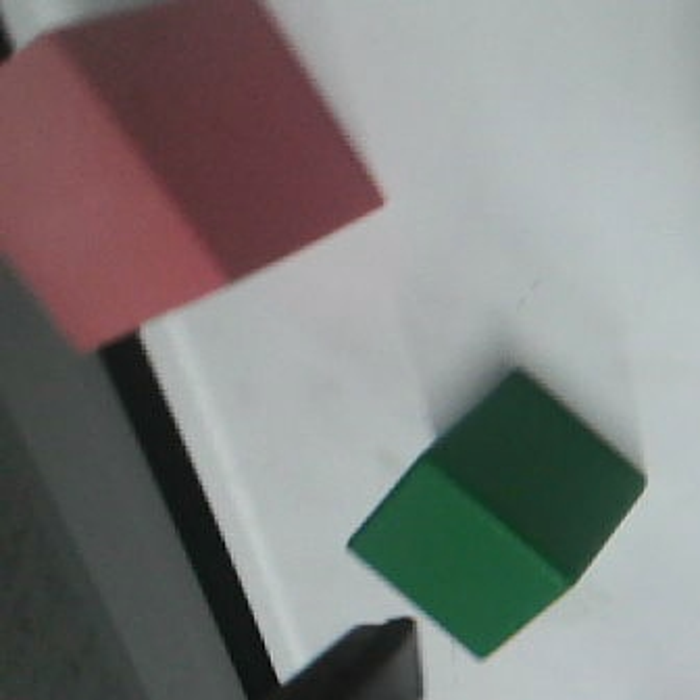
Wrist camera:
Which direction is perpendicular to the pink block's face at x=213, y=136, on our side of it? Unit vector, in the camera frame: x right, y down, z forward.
[0.65, -0.27, -0.71]
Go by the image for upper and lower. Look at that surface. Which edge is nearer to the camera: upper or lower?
Lower
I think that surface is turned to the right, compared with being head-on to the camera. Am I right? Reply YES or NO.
YES
